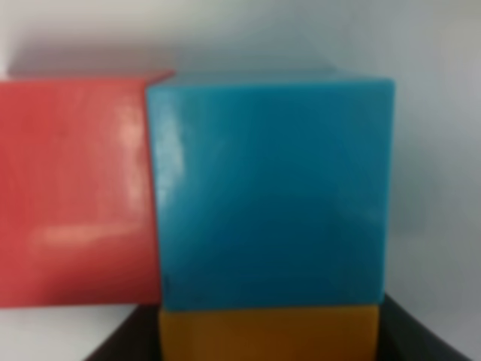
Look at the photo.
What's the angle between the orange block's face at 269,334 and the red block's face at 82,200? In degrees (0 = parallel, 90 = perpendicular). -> 2 degrees
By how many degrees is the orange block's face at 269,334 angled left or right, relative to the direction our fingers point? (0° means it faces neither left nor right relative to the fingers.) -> 0 degrees
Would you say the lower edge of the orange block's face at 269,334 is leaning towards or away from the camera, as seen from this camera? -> away
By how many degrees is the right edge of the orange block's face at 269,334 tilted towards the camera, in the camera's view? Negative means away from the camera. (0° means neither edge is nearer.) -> -4
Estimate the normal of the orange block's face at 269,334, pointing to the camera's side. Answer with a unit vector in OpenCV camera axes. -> [0.01, 0.28, -0.96]
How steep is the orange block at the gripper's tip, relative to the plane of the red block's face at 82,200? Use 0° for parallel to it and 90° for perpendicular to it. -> 1 degree
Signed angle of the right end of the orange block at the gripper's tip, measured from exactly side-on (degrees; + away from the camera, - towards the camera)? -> 3
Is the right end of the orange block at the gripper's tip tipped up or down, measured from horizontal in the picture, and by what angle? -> up by 2 degrees
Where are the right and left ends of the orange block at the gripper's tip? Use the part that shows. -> 380,329 and 159,335
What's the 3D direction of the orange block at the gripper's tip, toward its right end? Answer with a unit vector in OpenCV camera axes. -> [1.00, -0.03, 0.00]
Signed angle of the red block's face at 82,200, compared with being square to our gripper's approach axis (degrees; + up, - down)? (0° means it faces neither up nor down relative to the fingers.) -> 7
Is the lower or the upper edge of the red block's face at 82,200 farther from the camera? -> lower
